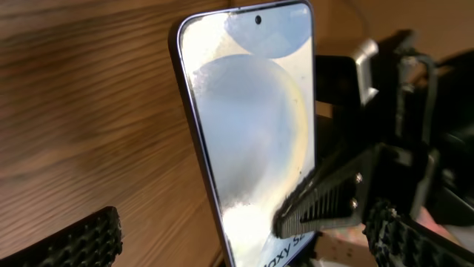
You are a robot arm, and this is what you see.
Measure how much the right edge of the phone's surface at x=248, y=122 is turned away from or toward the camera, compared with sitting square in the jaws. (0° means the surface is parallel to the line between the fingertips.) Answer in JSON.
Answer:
{"direction": "away", "degrees": 39}
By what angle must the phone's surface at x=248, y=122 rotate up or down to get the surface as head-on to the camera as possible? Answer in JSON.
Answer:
{"turn": "up", "degrees": 14}
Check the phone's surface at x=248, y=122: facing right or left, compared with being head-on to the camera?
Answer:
right
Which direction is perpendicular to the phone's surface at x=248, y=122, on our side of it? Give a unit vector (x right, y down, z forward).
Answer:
(0.63, 0.21, -0.75)
